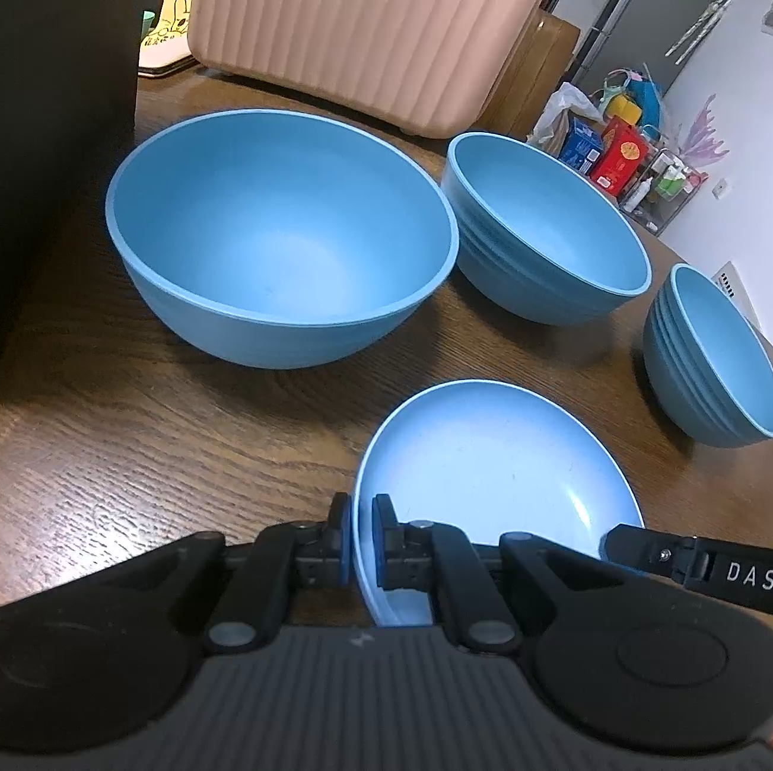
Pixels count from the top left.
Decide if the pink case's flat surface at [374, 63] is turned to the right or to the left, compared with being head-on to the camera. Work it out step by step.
Normal (right, down, forward): (-0.28, 0.76, -0.59)
Result: To the left.
